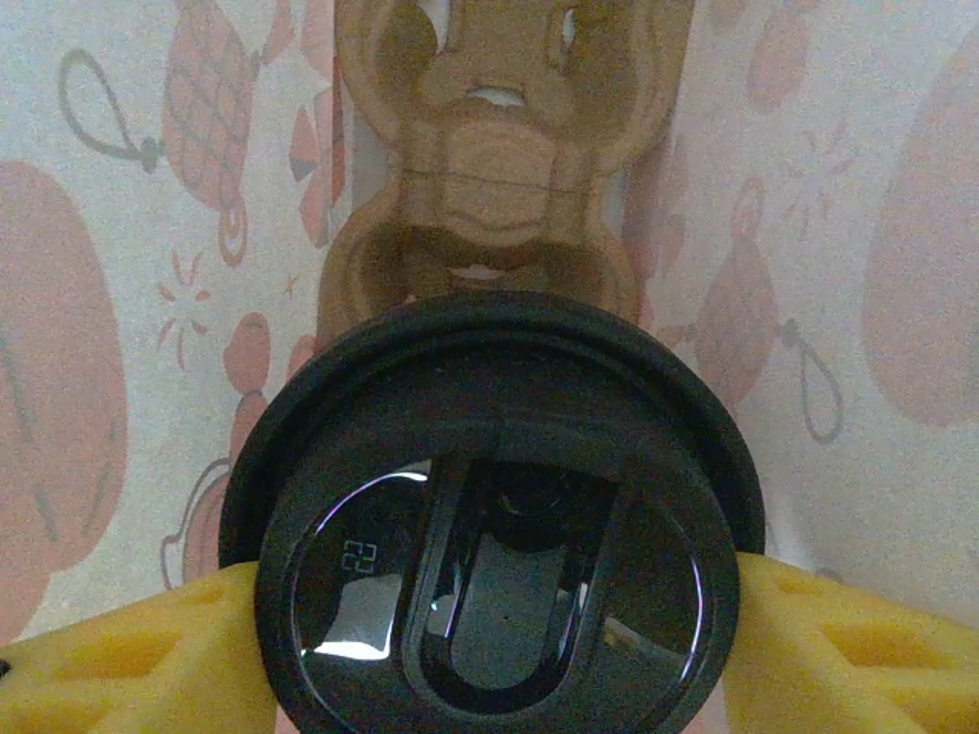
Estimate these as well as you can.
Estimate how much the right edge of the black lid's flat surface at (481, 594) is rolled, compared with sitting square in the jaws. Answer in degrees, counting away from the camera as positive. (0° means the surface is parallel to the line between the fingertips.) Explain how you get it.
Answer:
Normal (right, down, forward): (0.04, 0.26, -0.97)
Line between the fingertips: (1.00, -0.02, -0.01)
Result: 2
